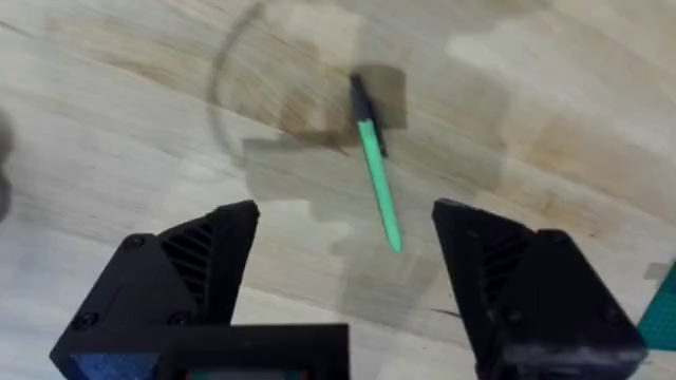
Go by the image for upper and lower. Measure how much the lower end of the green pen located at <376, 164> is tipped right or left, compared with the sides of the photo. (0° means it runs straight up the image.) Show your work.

Ends: lower <396, 252>; upper <355, 74>
Result: Right by 13 degrees.

